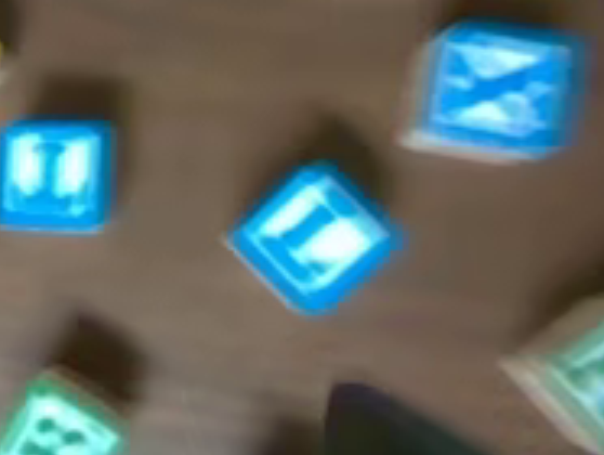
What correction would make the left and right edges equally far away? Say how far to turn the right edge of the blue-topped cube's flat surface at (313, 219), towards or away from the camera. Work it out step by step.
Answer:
Normal (right, down, forward): x=0.11, y=0.00, z=-0.99
Result: Turn it 7 degrees towards the camera.
